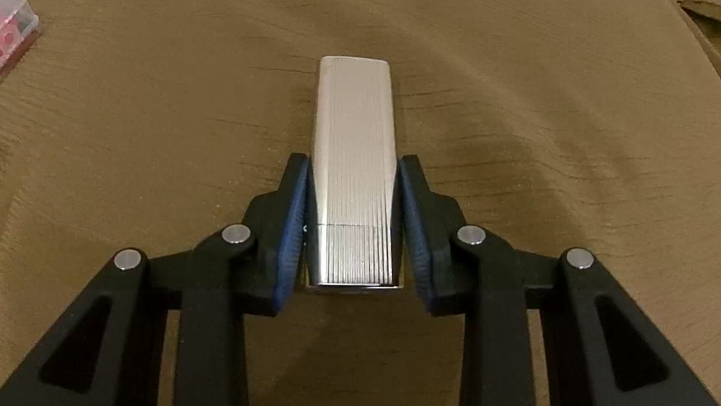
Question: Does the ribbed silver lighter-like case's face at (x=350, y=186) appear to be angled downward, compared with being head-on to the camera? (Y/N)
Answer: N

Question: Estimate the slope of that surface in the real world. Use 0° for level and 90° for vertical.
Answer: 2 deg

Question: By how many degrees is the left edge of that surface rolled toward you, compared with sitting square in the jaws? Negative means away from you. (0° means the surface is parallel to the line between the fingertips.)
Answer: 5

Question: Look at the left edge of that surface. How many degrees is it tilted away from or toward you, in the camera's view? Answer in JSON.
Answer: {"direction": "toward", "degrees": 6}

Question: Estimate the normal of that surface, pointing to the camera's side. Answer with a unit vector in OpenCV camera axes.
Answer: x=0.12, y=-0.28, z=-0.95

